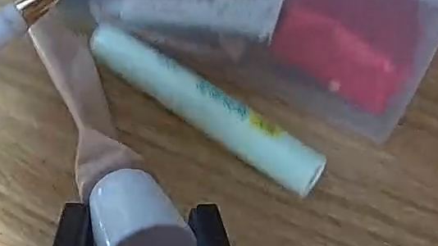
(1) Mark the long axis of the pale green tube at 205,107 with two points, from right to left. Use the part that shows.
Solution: 317,183 and 92,33
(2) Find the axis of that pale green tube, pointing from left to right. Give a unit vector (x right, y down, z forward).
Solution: x=0.76, y=0.52, z=-0.39
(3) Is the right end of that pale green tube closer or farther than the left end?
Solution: Closer.
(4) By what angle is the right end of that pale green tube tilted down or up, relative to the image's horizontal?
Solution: 34 deg down.
